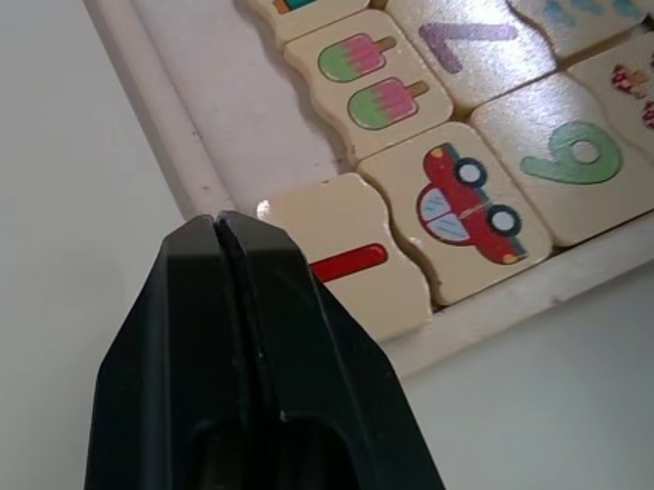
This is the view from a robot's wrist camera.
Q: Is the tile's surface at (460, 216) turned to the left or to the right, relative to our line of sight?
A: right
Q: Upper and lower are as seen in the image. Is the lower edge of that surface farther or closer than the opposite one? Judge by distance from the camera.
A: closer
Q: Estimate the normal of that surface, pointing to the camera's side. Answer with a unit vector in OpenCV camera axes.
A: (0.15, -0.29, -0.95)
